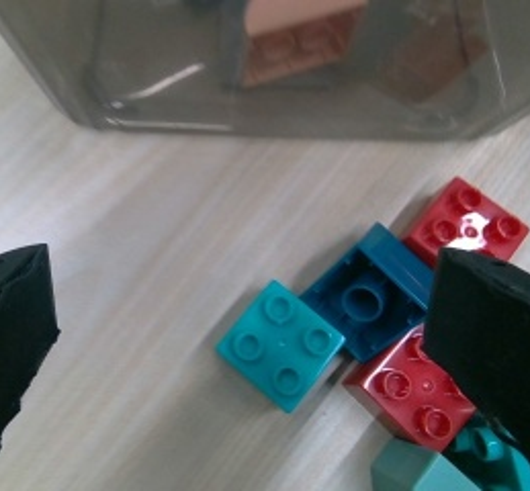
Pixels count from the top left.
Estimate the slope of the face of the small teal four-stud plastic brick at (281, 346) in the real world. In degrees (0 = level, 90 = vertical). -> 2 deg.
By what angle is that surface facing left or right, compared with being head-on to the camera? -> 8 deg right.
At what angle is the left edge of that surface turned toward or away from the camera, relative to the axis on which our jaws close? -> 2 deg away.
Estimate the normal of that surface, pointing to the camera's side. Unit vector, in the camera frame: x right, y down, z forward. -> [0.11, -0.25, -0.96]
